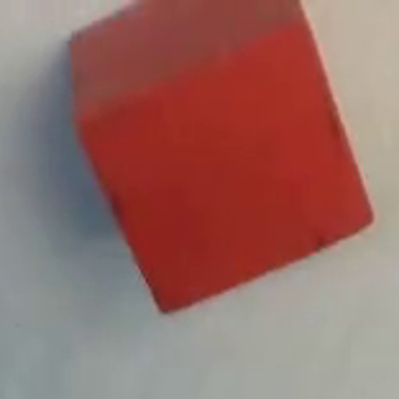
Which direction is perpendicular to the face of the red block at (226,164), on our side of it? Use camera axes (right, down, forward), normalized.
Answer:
(0.08, 0.39, -0.92)
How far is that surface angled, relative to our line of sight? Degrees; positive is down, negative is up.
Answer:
22
